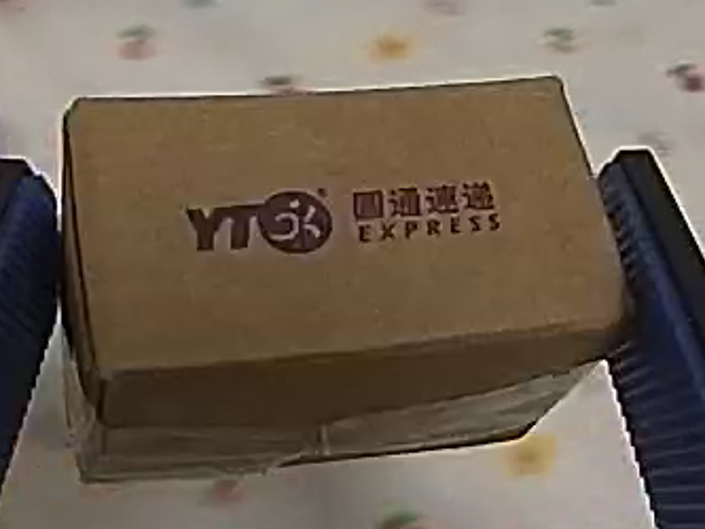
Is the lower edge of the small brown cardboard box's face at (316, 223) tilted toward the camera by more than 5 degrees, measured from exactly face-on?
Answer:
Yes
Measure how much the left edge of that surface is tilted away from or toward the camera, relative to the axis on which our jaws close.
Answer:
7 degrees toward the camera
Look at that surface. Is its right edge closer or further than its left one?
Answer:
Further
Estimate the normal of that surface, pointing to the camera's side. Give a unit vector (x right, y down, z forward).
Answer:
(0.16, -0.36, -0.92)
